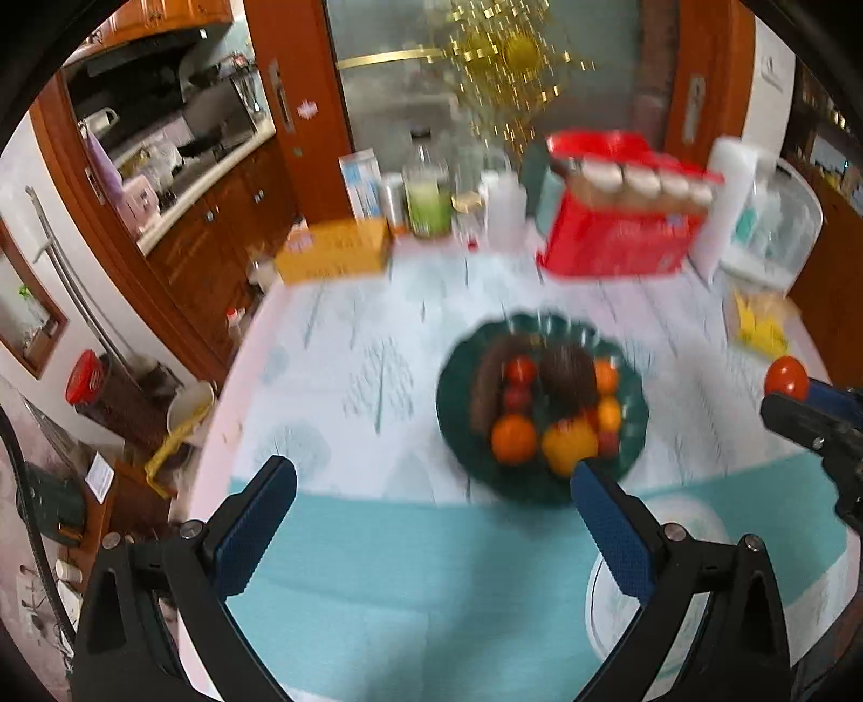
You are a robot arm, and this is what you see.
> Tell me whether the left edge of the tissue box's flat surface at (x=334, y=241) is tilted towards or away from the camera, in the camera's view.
away from the camera
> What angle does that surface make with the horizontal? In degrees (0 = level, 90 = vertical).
0°
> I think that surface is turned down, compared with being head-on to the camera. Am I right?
nope
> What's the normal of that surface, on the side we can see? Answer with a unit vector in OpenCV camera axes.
[-0.07, -0.59, -0.80]
